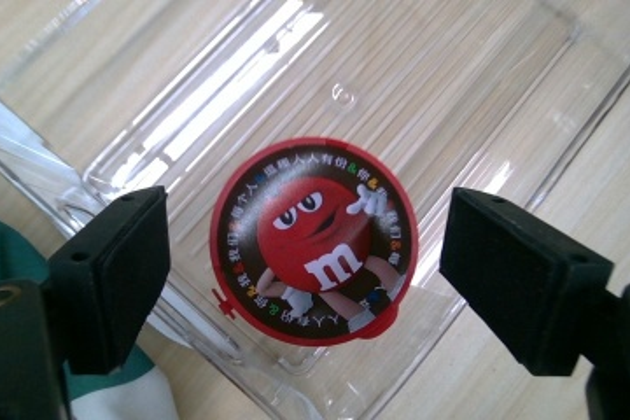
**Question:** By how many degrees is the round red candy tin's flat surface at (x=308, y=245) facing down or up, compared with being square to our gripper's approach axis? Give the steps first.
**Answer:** Normal (right, down, forward): (0.11, -0.12, -0.99)
Fingers: (-0.09, -0.30, 0.95)
Result: Up by 25°

